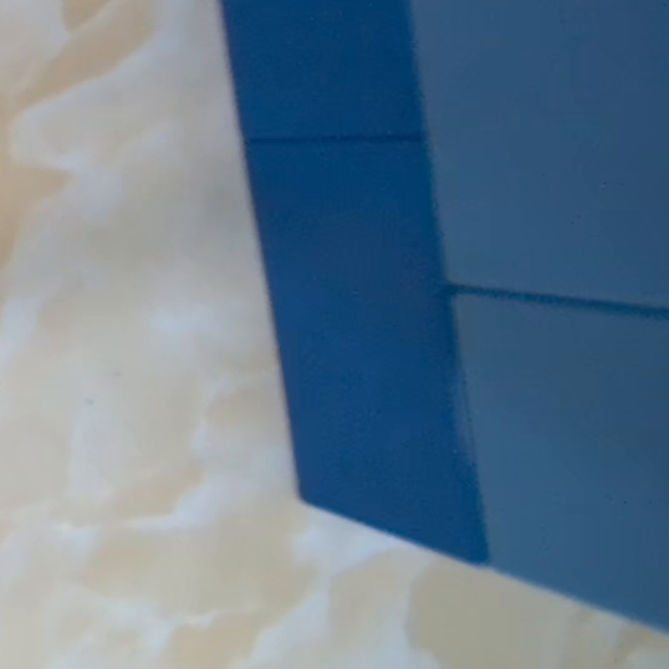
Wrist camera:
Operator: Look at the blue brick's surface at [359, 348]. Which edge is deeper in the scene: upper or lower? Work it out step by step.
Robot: Normal (right, down, forward): (-0.66, 0.32, -0.68)
Result: Lower.
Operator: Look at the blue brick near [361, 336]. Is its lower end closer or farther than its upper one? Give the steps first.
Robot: Ends: lower [393, 556]; upper [330, 128]
Axis, upper to lower (right, down, forward): (0.08, 0.93, 0.35)
Result: Farther.
